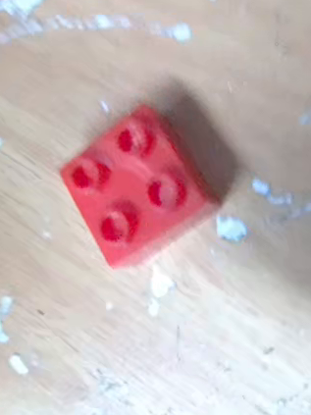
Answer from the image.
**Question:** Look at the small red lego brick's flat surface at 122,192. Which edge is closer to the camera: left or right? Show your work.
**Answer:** Normal (right, down, forward): [-0.26, -0.04, -0.97]
Result: The right edge

